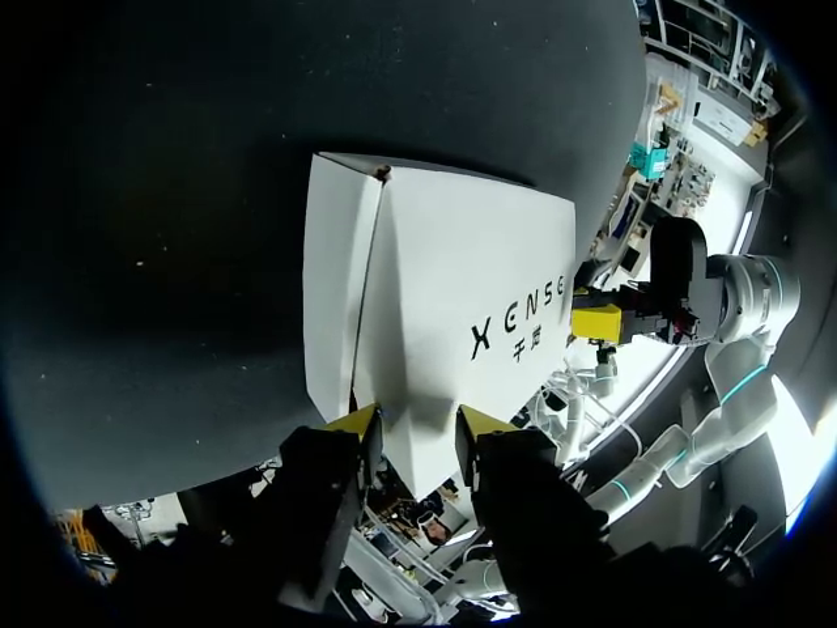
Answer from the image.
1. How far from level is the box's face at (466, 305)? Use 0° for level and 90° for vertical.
22 deg
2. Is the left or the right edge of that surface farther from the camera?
The right edge
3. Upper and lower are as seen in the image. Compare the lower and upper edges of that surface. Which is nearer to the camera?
The upper edge
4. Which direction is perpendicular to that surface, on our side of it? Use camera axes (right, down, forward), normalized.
(0.68, 0.25, -0.69)
